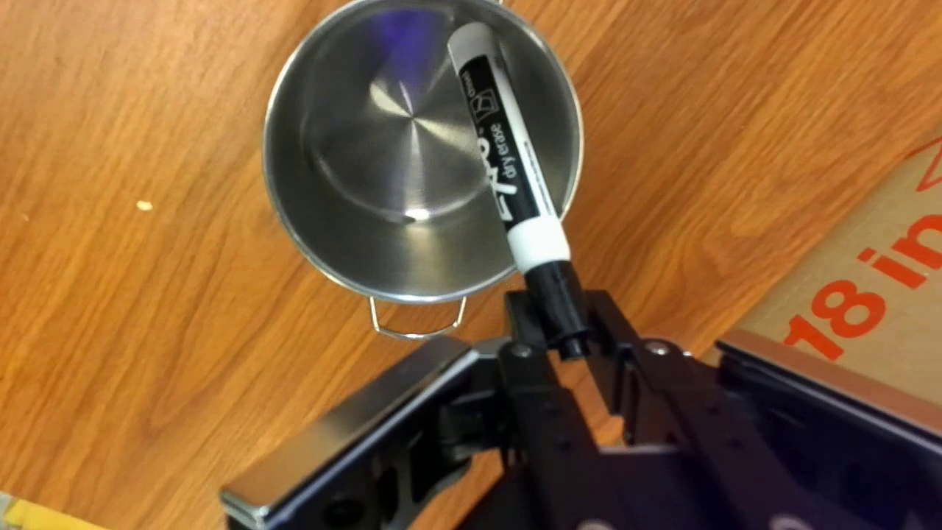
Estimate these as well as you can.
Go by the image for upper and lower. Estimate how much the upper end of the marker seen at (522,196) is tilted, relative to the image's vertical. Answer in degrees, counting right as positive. -18
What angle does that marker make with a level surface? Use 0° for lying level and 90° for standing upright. 34 degrees
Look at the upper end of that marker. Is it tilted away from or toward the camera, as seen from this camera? Away
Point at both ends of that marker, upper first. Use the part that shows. (467,24) and (574,358)
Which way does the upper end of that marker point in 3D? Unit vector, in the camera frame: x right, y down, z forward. (-0.28, -0.95, 0.16)
